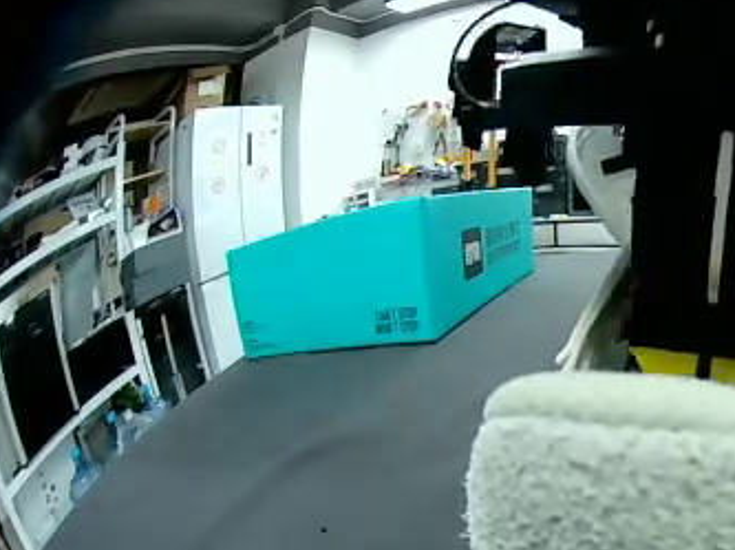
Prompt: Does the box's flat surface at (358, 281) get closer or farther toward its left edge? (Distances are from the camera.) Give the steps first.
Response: Normal (right, down, forward): x=-0.56, y=0.20, z=-0.80
Result: Farther.

